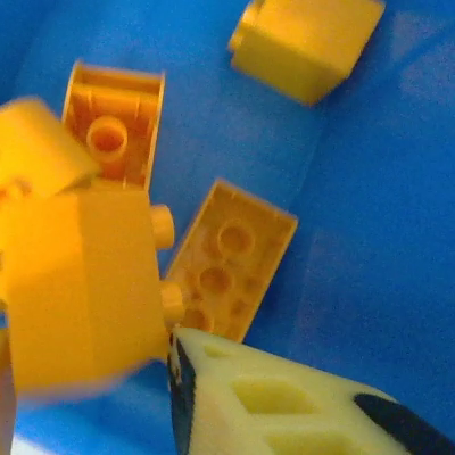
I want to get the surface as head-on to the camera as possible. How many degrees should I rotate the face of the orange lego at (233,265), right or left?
turn it left by 8°
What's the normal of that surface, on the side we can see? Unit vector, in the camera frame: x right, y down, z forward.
(0.13, -0.13, -0.98)
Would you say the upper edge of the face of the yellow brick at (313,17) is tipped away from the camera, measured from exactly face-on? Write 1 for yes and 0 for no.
1
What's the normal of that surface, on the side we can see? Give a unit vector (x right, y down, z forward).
(0.23, -0.13, -0.96)
